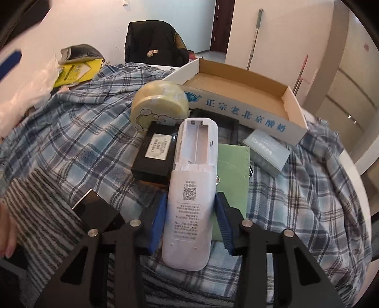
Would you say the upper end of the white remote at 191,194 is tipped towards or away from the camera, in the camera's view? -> away
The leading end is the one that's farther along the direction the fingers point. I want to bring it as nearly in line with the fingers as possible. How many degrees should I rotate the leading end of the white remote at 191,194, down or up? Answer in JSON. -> {"turn": "down", "degrees": 50}
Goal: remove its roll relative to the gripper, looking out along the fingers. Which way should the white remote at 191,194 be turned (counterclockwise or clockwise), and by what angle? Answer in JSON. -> {"turn": "counterclockwise", "degrees": 7}
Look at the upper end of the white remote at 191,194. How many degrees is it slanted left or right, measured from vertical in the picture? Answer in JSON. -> {"direction": "right", "degrees": 5}
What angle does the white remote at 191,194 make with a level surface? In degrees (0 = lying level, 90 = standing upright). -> 10°
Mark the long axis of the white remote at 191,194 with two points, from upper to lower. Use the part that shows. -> 197,117 and 183,270
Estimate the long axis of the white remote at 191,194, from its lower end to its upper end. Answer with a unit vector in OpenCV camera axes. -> [0.09, -0.89, 0.45]
